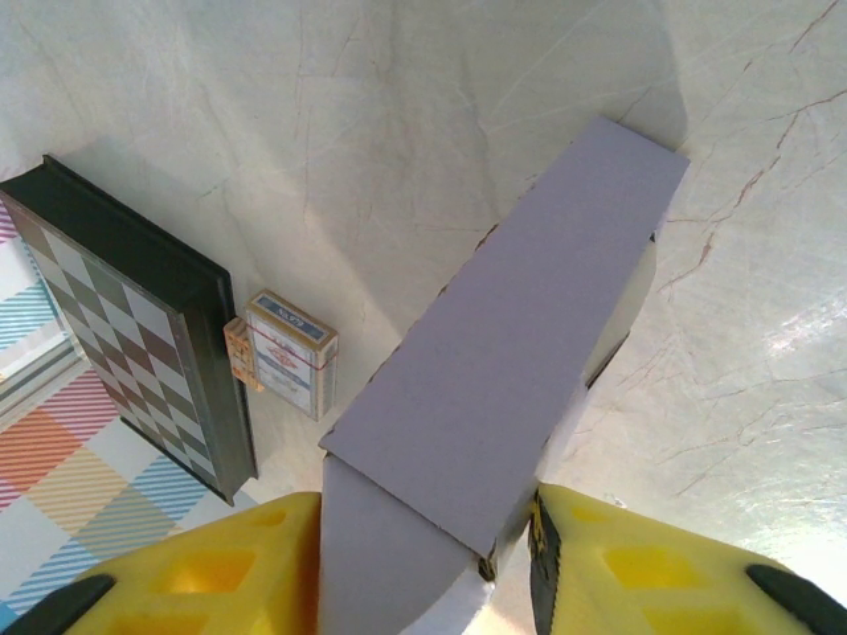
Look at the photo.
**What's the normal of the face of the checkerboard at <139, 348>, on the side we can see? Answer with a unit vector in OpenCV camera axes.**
[-0.51, 0.60, -0.62]

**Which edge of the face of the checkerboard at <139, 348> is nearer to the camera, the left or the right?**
The right edge.

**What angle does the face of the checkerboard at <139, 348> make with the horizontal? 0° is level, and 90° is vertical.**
0°.

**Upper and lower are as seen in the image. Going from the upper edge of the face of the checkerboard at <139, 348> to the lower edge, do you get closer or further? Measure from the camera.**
Further.

